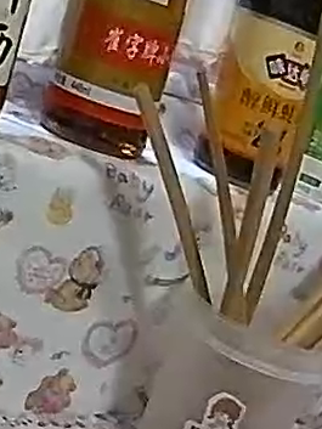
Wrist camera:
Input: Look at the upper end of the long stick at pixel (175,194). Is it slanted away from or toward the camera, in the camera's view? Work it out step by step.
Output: Ends: upper (140,85); lower (205,304)
Axis, lower to upper (right, down, forward): x=-0.26, y=-0.83, z=-0.50
Result: toward
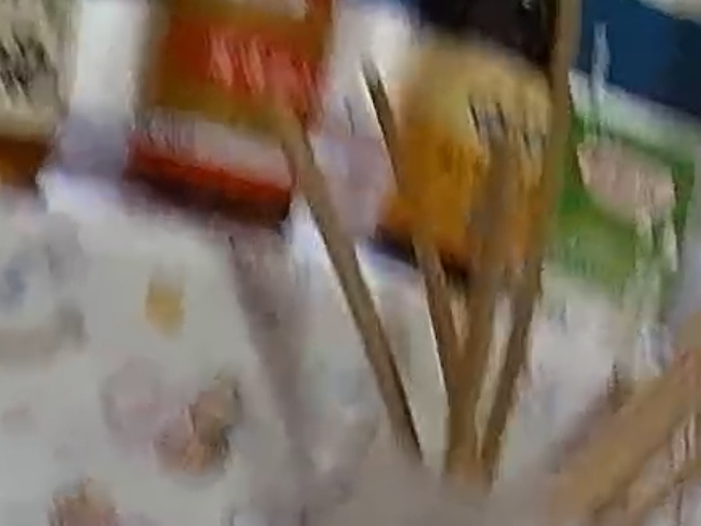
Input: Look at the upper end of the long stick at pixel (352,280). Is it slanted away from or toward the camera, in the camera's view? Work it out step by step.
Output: Ends: upper (277,108); lower (414,459)
Axis, lower to upper (right, down, forward): x=-0.30, y=-0.87, z=-0.40
Result: toward
